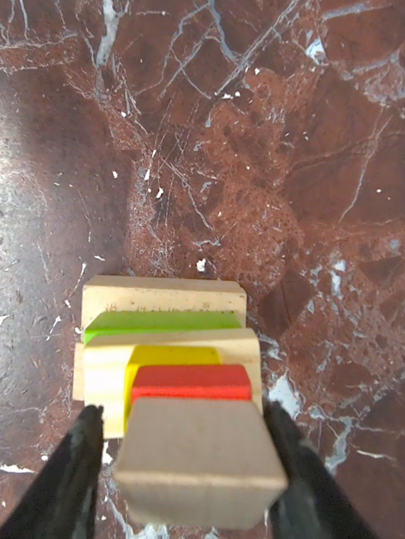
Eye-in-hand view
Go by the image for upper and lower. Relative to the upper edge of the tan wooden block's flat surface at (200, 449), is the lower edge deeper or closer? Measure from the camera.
Closer

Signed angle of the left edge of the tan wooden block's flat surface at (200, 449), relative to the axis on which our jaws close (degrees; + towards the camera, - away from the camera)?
0

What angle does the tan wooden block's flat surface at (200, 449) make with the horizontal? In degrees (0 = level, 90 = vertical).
77 deg

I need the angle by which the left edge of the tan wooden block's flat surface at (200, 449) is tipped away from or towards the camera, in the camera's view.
Towards by 2 deg

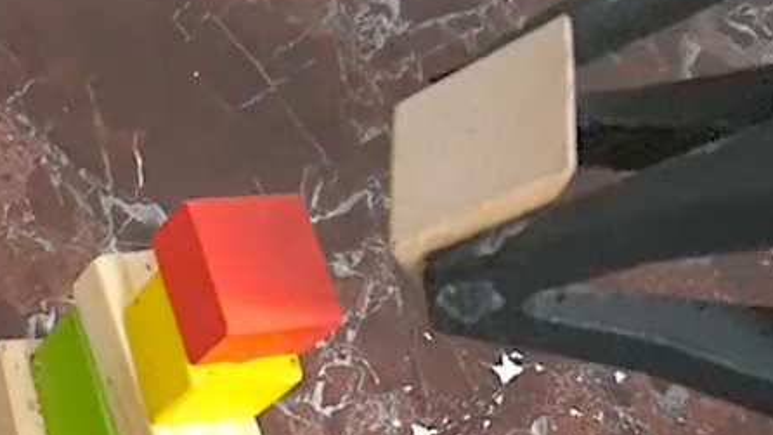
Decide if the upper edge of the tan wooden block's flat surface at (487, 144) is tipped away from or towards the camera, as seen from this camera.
Away

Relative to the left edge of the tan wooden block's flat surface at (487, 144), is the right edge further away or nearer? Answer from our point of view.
Nearer

